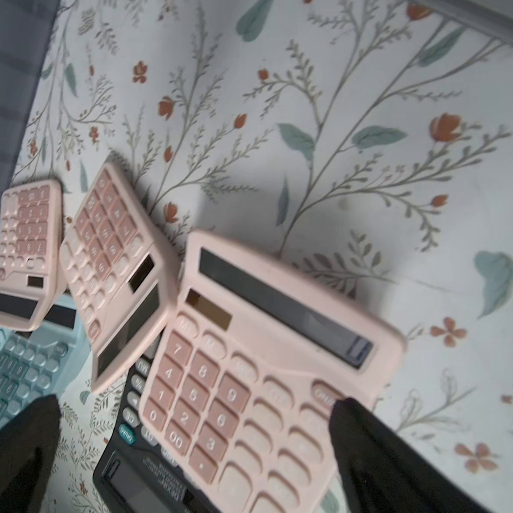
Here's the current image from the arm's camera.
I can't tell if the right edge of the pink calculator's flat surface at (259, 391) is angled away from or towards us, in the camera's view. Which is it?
towards us

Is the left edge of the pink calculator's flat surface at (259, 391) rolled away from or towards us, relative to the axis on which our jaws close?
away from us

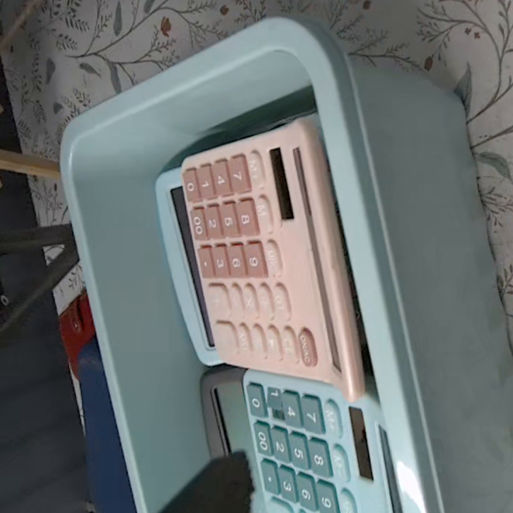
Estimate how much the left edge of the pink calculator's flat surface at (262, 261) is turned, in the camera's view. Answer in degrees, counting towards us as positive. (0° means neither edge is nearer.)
-58

